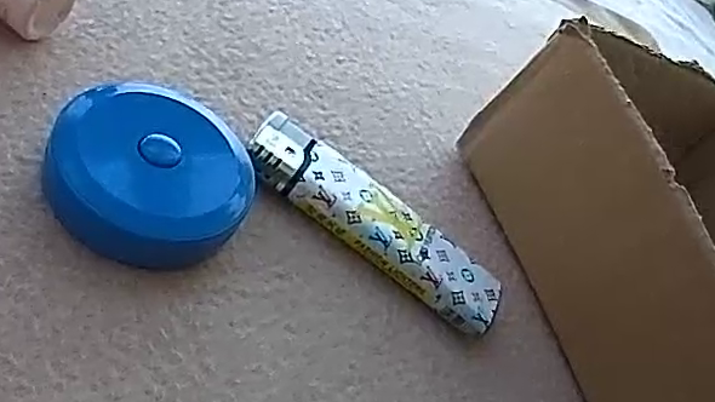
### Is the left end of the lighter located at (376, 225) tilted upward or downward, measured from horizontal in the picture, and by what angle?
up by 37 degrees

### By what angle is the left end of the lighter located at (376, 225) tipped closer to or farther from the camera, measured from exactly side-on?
closer by 7 degrees

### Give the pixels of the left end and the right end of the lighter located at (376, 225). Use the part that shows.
(253, 135) and (495, 320)

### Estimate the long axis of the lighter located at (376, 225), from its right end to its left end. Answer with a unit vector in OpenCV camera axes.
x=-0.79, y=-0.60, z=-0.08

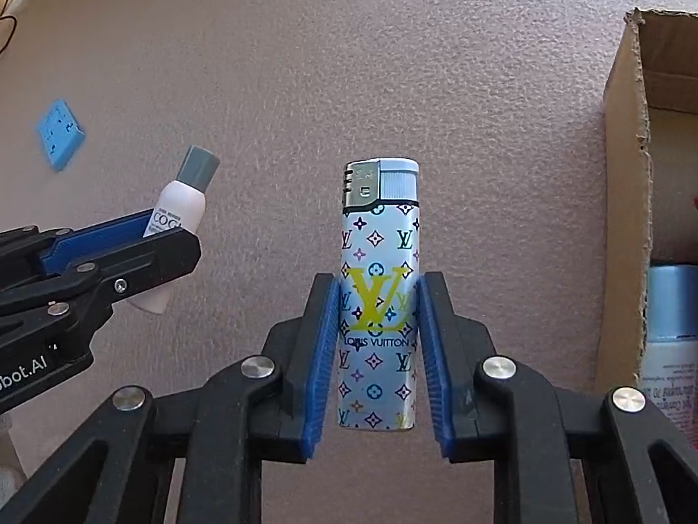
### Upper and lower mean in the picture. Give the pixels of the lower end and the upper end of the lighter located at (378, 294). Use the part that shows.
(375, 430) and (381, 157)

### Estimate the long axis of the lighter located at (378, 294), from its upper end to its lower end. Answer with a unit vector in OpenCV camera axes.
x=-0.03, y=1.00, z=-0.07

